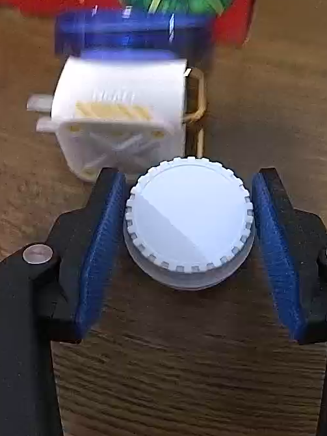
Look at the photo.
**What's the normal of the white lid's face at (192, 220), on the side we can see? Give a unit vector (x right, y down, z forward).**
[-0.08, -0.30, -0.95]

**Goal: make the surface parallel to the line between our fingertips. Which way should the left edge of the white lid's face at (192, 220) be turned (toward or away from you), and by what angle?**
turn it 2 deg toward me

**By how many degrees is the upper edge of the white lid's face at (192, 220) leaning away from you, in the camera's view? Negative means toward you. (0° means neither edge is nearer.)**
17

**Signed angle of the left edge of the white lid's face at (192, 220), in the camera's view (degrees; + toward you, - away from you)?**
-1

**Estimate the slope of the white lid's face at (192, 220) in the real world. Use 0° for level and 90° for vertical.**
6 deg

